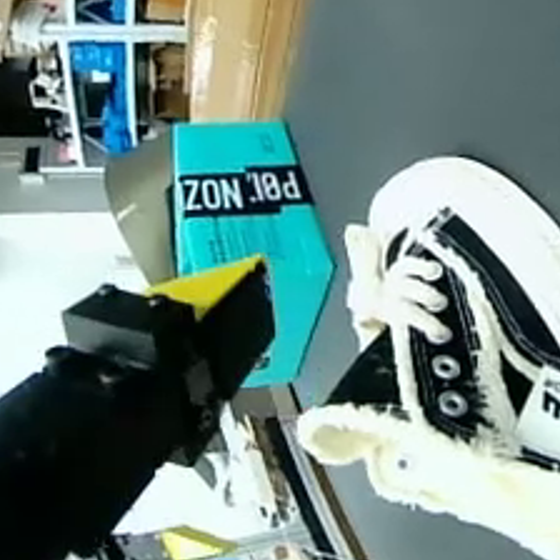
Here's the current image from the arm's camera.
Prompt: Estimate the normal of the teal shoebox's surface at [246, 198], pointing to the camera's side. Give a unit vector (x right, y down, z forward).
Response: x=0.14, y=-0.50, z=-0.85

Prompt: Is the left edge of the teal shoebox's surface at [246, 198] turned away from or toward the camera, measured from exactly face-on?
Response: Toward.

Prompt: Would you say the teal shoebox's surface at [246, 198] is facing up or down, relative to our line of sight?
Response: Up.

